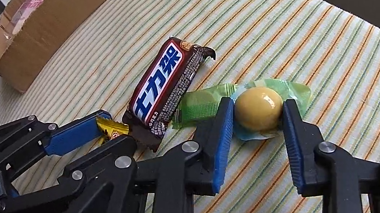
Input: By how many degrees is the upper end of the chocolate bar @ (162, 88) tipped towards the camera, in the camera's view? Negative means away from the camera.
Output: 2
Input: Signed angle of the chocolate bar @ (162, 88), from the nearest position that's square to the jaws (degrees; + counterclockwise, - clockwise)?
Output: -28
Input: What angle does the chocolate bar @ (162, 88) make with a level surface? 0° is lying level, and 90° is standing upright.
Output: 8°
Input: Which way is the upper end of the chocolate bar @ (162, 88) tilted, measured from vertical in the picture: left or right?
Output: Right
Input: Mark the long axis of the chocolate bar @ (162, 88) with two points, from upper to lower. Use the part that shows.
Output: (190, 36) and (137, 142)
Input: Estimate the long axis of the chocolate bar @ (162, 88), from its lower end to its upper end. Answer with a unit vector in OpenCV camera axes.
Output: [0.44, -0.89, -0.05]
